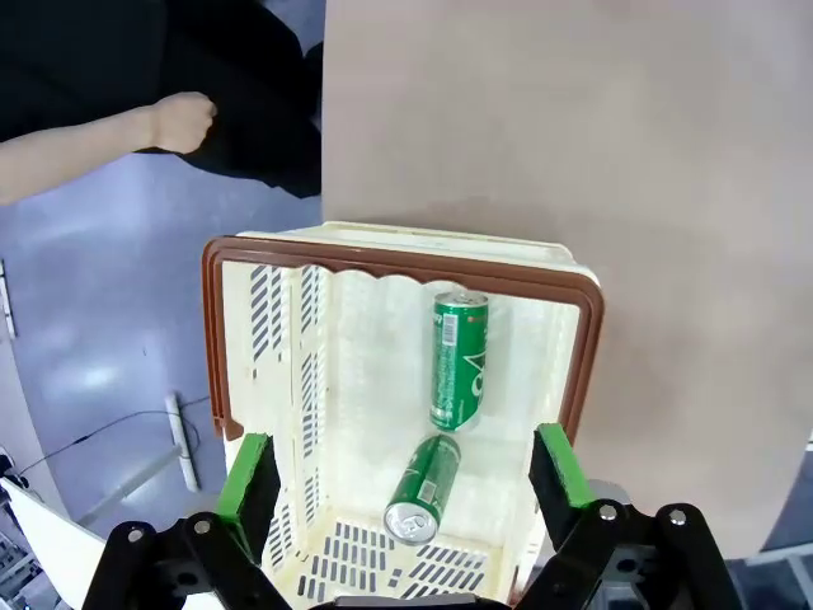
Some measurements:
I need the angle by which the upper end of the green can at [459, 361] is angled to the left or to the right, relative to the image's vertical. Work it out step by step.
Ends: upper [464, 291]; lower [452, 431]
Result: 5° right.
